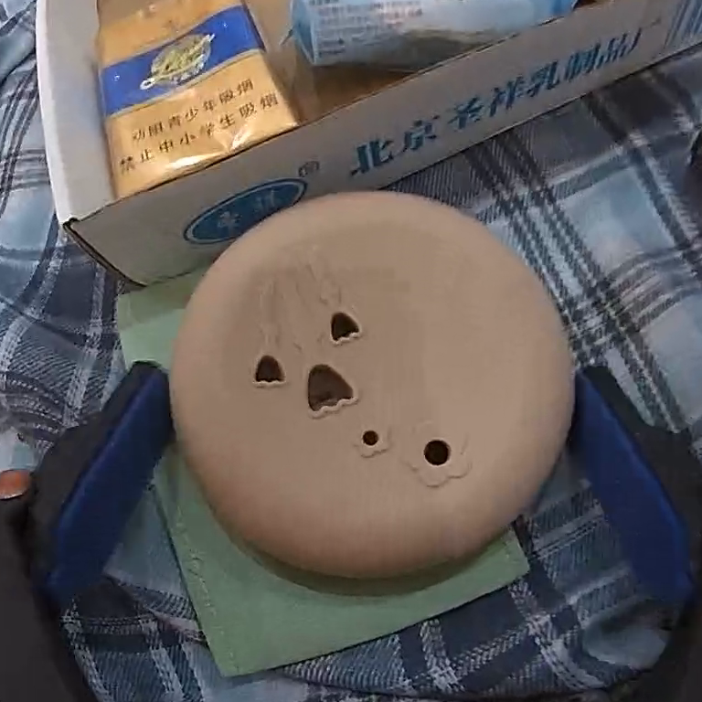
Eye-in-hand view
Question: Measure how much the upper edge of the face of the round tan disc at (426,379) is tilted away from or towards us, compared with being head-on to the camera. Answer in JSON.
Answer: {"direction": "away", "degrees": 13}

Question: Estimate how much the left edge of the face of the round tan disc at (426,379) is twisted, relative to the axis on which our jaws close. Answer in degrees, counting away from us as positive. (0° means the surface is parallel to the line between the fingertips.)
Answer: 3

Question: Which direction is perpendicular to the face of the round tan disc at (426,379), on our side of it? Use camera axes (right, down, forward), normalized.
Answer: (-0.05, -0.28, -0.96)

